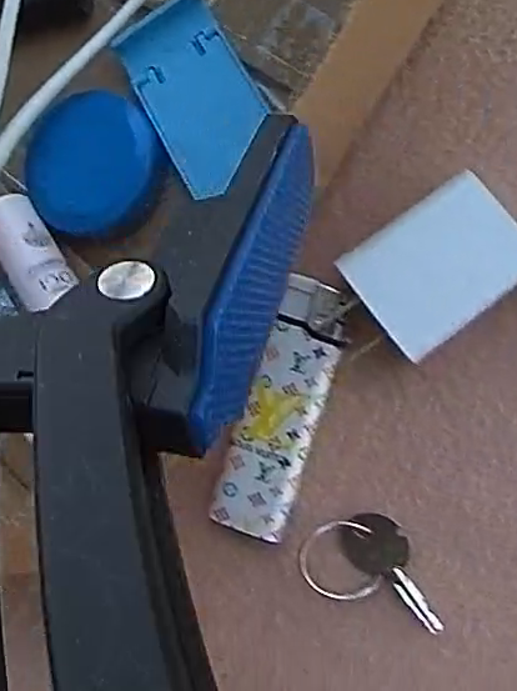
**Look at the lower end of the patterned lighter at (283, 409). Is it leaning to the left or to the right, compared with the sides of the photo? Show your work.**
Ends: lower (244, 534); upper (324, 283)
Result: Left

